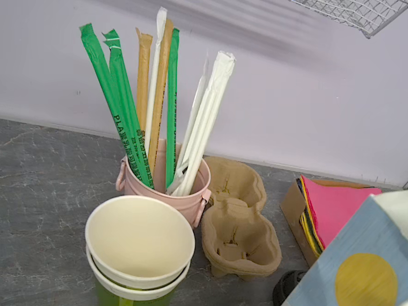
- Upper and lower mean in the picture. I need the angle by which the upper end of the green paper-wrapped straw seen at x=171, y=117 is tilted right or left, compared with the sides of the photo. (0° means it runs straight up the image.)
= right by 1°
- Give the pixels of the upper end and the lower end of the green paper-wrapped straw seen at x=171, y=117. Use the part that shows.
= x=173, y=27 and x=170, y=192
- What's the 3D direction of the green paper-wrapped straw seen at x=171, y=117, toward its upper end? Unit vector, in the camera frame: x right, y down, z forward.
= (0.07, -1.00, -0.03)
